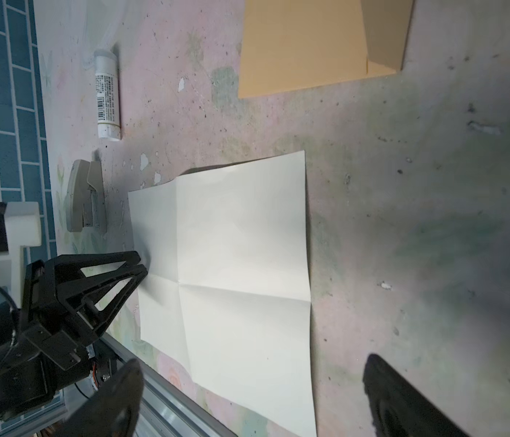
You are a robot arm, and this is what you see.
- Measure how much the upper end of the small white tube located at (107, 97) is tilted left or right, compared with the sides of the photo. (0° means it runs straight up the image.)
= left by 2 degrees
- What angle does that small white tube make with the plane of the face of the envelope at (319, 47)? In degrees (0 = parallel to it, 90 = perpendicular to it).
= 1 degree
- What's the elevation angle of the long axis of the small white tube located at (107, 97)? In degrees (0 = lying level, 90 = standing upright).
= 1 degree
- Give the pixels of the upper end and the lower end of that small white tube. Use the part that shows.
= (106, 50) and (109, 140)
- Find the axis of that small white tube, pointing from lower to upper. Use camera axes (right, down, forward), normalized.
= x=0.03, y=-1.00, z=-0.07
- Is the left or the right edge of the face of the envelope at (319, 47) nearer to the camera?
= right
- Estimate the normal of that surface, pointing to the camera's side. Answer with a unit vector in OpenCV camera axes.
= x=-0.62, y=0.06, z=-0.78
